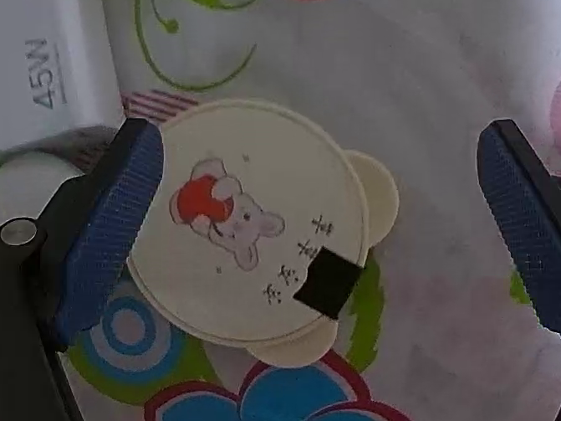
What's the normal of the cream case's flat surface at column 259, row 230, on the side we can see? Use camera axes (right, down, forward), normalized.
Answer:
(-0.14, 0.06, -0.99)
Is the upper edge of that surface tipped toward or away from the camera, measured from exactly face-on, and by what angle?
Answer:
toward by 6°
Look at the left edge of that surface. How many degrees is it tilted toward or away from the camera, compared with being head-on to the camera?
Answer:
away by 10°
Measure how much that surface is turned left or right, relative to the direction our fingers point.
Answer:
left by 5°
